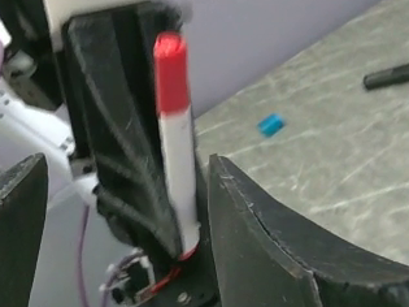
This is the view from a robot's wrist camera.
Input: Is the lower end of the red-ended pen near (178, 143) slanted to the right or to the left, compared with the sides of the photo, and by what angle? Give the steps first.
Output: Ends: lower (191, 257); upper (165, 32)
Result: To the right by 6°
